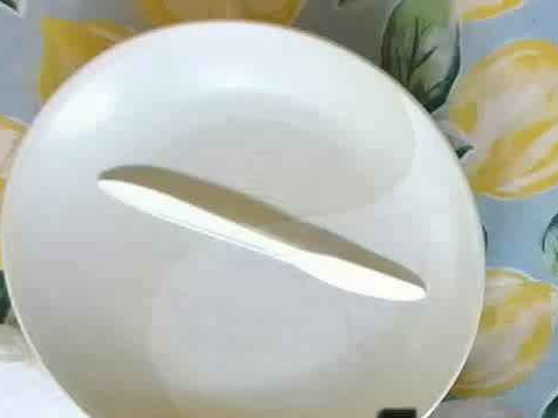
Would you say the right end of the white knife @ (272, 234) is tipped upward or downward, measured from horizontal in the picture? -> Down
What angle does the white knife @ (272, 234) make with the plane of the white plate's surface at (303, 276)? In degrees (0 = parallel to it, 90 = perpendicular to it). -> 8 deg
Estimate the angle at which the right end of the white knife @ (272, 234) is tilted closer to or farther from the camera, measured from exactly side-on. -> 0 deg
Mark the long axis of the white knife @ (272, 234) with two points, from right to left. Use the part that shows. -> (425, 295) and (103, 167)
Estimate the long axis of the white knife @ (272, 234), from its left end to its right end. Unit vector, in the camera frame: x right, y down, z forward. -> (0.93, 0.37, -0.01)
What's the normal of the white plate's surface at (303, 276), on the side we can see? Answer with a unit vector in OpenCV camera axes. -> (-0.23, 0.20, -0.95)
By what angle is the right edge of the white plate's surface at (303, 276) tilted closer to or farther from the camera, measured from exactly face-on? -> 12 deg closer
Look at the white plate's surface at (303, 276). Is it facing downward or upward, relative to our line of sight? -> Down
